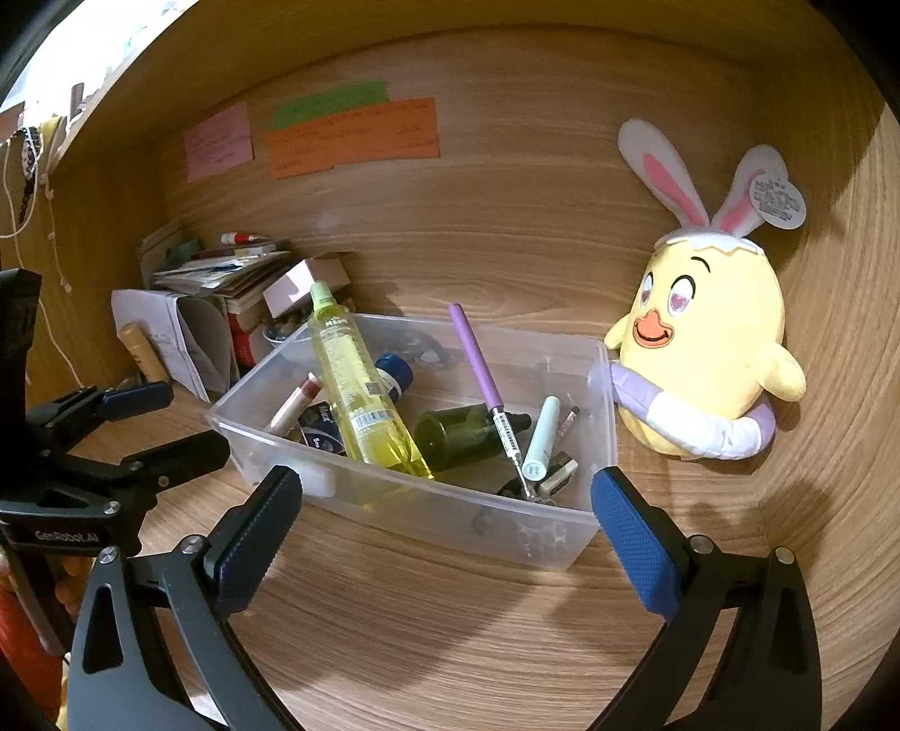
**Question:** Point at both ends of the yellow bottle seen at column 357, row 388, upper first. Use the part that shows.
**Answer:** column 313, row 283 and column 406, row 492

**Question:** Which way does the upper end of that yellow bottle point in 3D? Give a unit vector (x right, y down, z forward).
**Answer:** [-0.48, -0.73, 0.48]

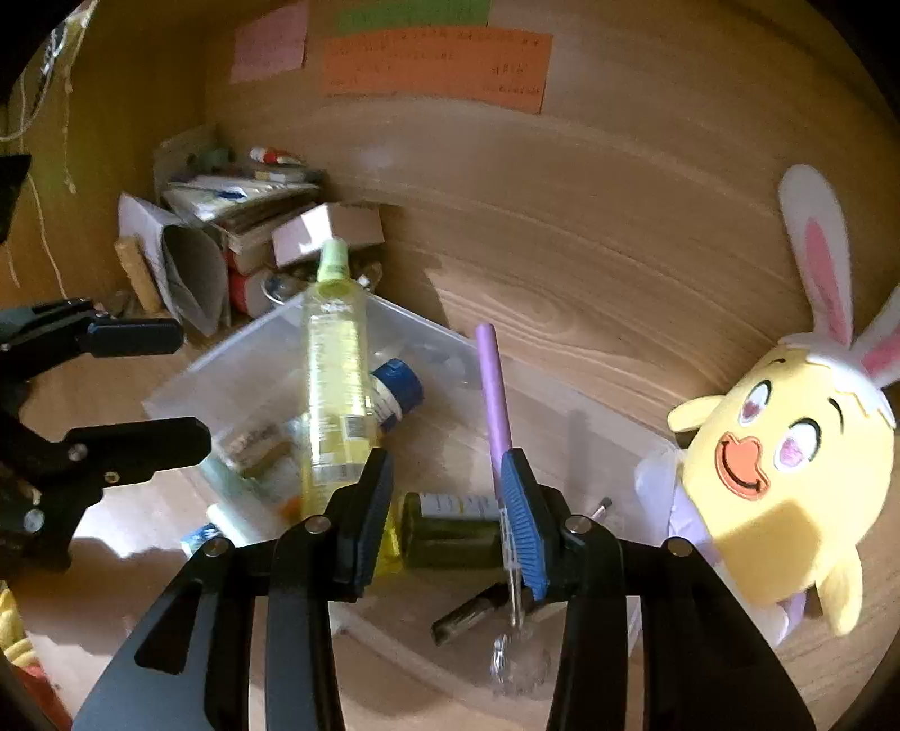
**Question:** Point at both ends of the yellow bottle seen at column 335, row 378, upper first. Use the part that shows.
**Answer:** column 341, row 239 and column 340, row 516

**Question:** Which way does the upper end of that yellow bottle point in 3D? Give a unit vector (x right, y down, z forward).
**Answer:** [-0.14, -0.88, 0.45]

